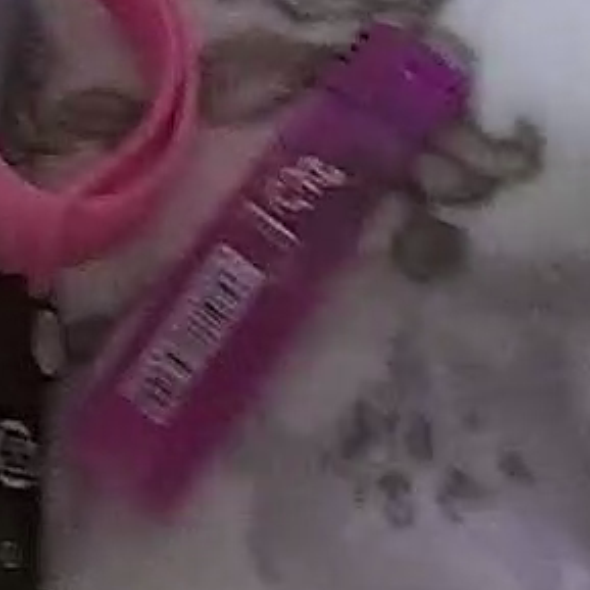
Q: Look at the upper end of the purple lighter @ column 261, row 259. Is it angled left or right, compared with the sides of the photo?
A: Right
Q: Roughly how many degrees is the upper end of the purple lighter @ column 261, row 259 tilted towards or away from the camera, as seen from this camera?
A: 5 degrees away from the camera
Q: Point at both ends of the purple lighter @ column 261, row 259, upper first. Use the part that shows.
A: column 425, row 40 and column 113, row 488
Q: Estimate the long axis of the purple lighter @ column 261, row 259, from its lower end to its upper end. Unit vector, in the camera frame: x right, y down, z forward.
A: x=0.59, y=-0.80, z=0.08
